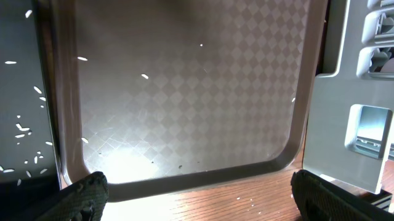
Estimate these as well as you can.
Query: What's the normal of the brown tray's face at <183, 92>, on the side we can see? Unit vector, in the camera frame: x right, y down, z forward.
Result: (0.40, 0.20, -0.89)
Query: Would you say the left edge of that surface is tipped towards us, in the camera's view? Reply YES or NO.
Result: YES
